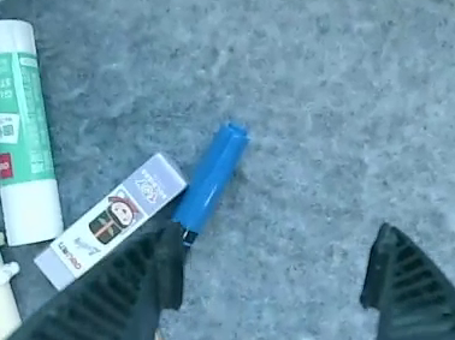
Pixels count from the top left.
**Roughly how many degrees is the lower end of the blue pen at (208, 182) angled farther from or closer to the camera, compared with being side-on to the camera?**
0°

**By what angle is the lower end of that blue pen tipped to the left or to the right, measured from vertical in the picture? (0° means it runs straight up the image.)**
to the left by 28°

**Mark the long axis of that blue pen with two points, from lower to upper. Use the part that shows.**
(177, 241) and (239, 124)

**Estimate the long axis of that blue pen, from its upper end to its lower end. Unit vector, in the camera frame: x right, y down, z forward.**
(-0.46, 0.88, -0.04)

